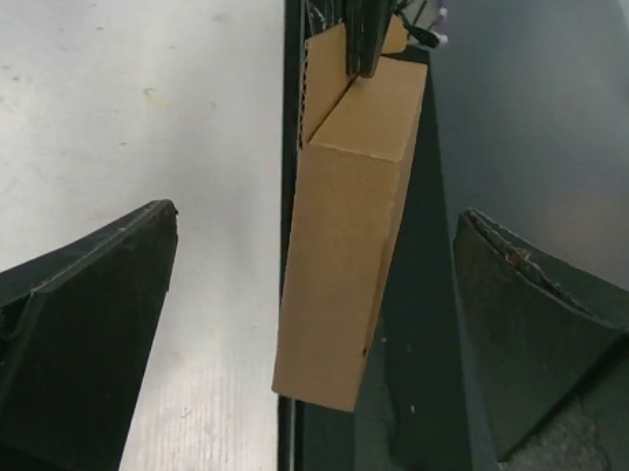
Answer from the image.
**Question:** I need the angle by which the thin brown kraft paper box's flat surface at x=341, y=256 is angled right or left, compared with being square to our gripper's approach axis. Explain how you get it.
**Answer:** Normal (right, down, forward): x=-0.17, y=0.41, z=-0.89
Fingers: x=0.03, y=-0.86, z=0.51
Result: 9° left

